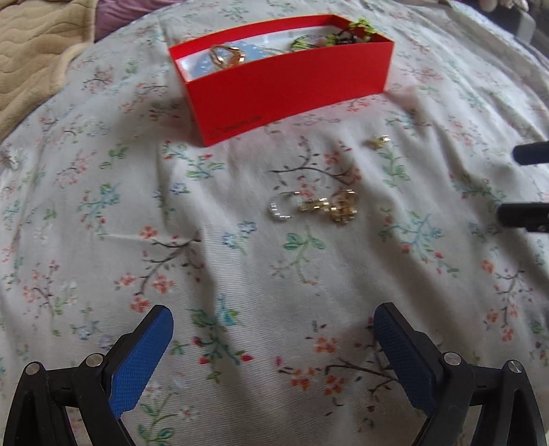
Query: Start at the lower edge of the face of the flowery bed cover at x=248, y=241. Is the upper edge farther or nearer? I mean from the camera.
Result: farther
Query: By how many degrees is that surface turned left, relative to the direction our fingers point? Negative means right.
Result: 5
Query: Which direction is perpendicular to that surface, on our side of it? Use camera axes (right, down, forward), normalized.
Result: x=-0.05, y=-0.48, z=-0.87
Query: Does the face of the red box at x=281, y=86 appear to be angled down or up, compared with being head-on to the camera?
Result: down
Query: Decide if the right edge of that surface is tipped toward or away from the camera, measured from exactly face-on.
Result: away
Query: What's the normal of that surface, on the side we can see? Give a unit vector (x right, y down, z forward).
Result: x=0.43, y=0.77, z=-0.48
